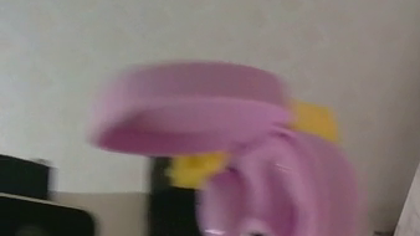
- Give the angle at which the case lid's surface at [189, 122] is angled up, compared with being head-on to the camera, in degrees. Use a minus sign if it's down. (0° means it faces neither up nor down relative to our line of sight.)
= -71
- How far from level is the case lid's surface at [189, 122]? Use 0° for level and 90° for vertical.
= 80°.
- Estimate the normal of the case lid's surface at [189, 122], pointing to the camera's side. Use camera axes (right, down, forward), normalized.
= [0.04, 0.94, -0.33]
